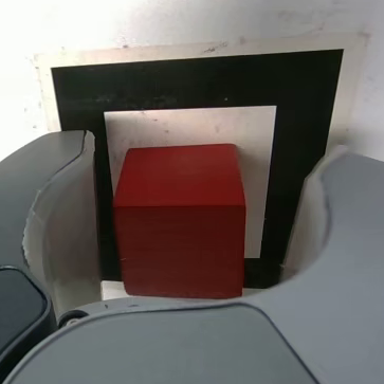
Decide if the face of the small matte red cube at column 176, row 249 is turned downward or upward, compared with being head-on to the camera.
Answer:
downward
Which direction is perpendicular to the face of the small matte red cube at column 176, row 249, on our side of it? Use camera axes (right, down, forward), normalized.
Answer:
(0.01, 0.53, -0.85)
